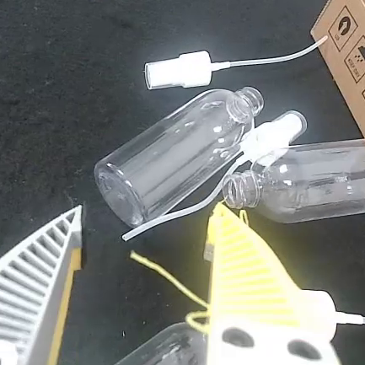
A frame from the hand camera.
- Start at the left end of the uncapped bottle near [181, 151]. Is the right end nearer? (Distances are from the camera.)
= No.
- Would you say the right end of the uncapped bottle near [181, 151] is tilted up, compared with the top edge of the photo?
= Yes.
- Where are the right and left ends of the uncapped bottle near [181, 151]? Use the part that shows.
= [259, 92] and [109, 207]
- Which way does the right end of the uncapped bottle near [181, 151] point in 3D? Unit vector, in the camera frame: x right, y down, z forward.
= (0.65, -0.54, 0.53)
